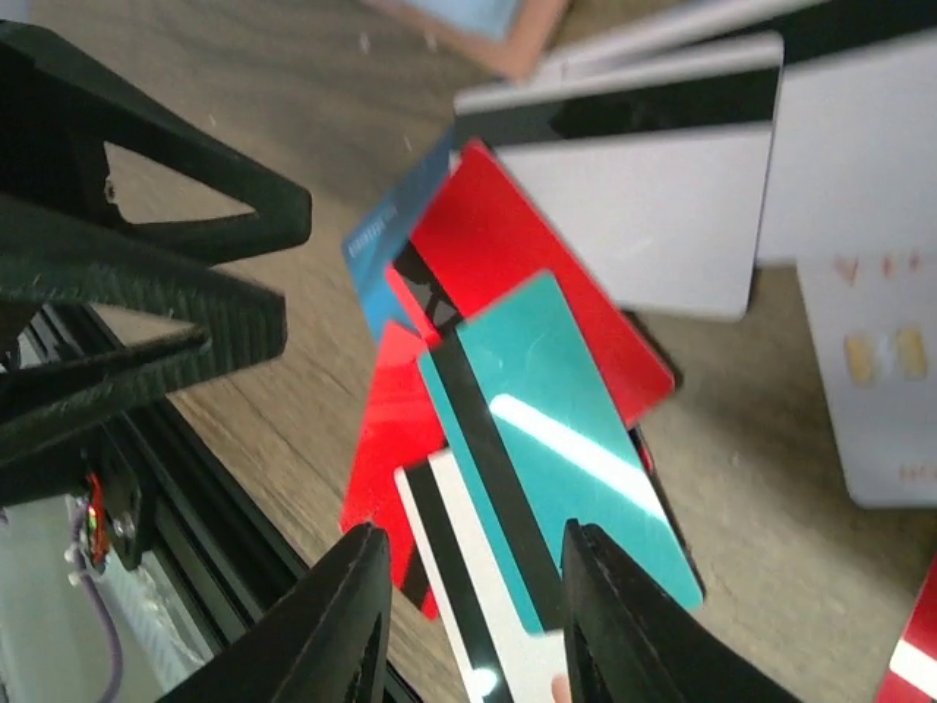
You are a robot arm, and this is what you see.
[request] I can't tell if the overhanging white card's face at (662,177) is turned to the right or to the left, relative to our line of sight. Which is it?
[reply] To the left.
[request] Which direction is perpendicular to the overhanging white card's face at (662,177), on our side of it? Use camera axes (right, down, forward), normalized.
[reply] x=-0.65, y=0.07, z=-0.75
